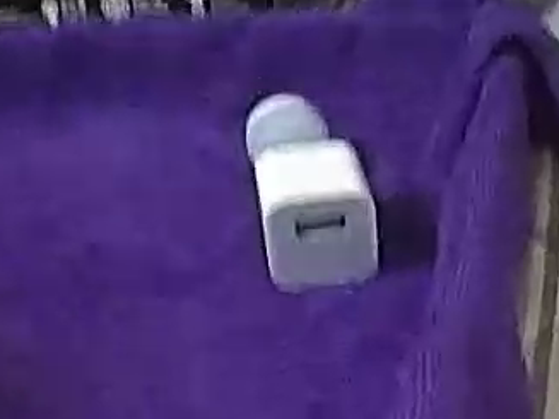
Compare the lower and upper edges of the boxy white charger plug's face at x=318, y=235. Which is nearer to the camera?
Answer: the upper edge
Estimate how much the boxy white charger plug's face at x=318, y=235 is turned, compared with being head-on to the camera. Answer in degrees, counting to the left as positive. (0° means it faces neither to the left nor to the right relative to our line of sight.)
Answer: -7
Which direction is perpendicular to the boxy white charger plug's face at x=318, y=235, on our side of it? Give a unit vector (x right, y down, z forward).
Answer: (0.07, 0.45, -0.89)
